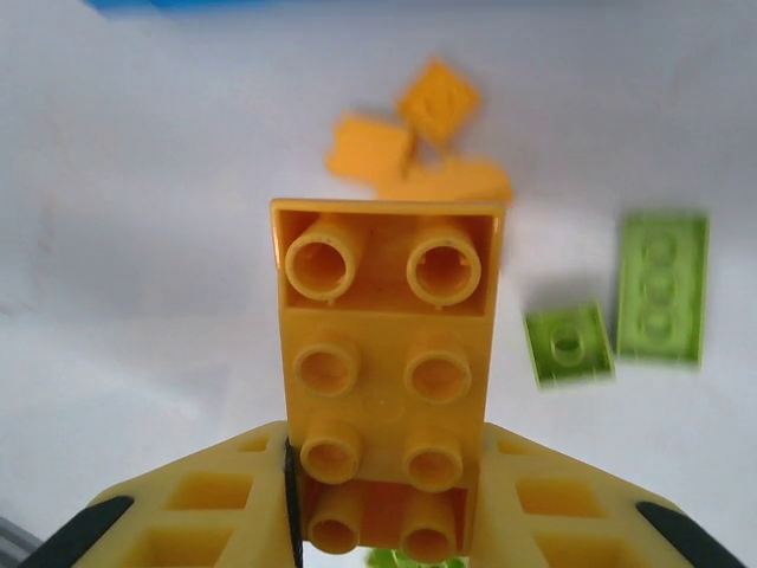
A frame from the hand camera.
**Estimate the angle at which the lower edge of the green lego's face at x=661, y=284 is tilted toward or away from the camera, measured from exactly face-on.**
2 degrees toward the camera

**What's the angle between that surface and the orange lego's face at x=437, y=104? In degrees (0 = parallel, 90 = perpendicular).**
8 degrees

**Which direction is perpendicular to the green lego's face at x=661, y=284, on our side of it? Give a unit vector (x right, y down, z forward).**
(-0.36, -0.03, -0.93)

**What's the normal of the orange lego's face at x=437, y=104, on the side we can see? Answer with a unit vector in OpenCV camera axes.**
(-0.28, 0.07, -0.96)

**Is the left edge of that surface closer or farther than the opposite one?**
farther

